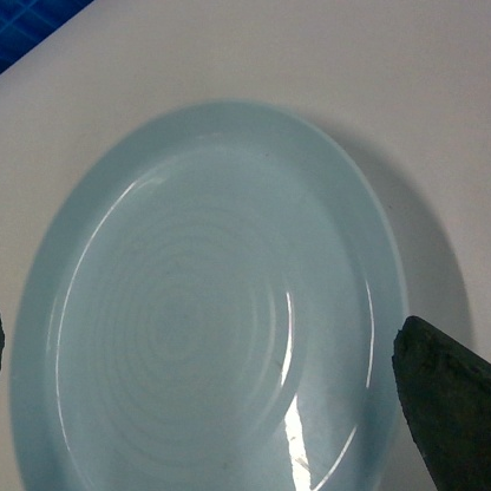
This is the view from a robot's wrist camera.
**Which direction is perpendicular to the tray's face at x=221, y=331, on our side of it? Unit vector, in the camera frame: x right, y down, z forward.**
x=-0.53, y=-0.26, z=-0.81

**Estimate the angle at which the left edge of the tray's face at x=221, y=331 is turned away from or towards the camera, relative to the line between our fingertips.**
42 deg away.

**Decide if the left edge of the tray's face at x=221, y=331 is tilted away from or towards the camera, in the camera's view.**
Away.

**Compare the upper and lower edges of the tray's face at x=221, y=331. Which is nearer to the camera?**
Lower.

